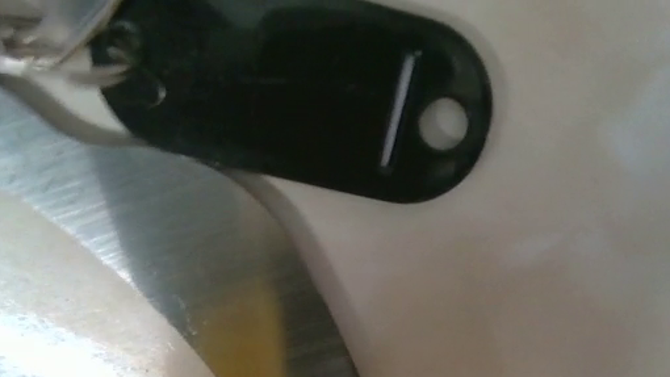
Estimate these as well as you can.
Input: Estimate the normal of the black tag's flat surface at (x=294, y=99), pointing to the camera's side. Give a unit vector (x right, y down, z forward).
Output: x=0.03, y=0.15, z=-0.99
